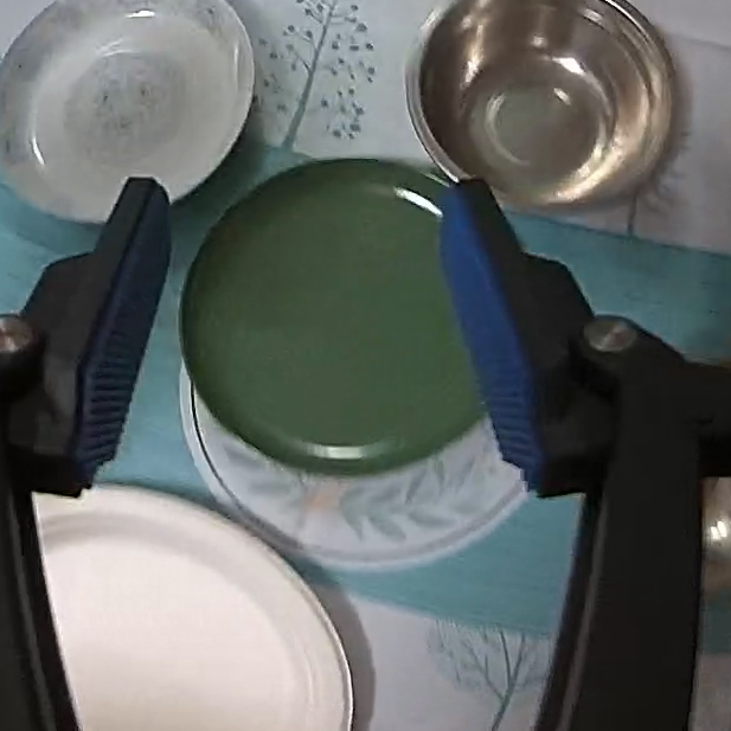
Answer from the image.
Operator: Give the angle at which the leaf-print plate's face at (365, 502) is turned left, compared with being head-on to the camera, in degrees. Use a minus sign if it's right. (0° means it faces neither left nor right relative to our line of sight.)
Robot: 3
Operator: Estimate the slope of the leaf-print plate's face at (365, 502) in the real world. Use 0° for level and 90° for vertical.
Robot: 0°
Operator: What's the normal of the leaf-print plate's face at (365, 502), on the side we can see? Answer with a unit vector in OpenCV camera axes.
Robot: x=-0.05, y=-0.13, z=-0.99
